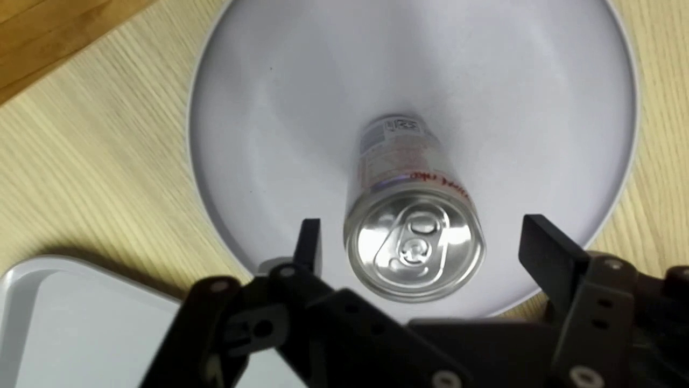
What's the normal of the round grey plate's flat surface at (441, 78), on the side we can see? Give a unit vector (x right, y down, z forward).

[-0.06, 0.39, -0.92]

